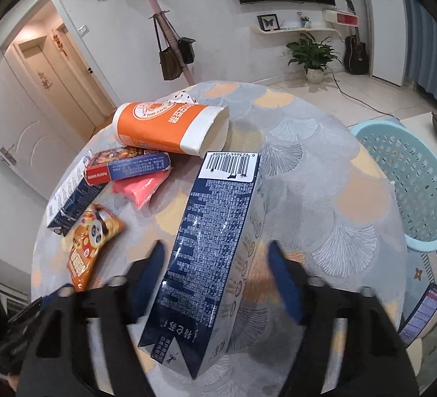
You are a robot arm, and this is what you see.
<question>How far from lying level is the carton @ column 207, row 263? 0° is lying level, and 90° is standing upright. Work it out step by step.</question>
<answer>Ends: lower column 174, row 373; upper column 240, row 148
Axis, upper to lower (right, down, forward): [-0.27, 0.89, -0.38]
Up: [-0.29, -0.47, -0.83]
Result: 1°</answer>
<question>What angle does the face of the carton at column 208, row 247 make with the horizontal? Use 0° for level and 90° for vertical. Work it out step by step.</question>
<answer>Normal (right, down, forward): [-0.28, -0.44, -0.85]
Up: [-0.29, -0.47, -0.83]
Result: 2°</answer>
